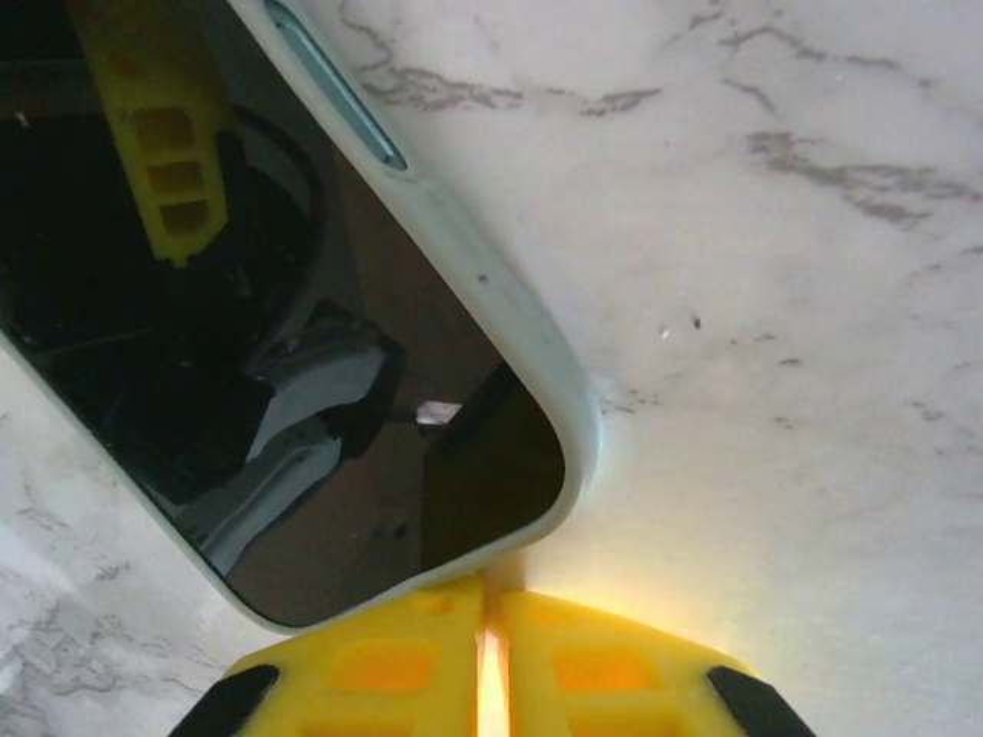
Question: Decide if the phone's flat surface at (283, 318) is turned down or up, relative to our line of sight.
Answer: Down.

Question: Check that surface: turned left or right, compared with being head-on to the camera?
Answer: Left.

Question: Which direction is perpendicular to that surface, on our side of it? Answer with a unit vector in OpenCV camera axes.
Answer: [-0.36, 0.35, -0.86]

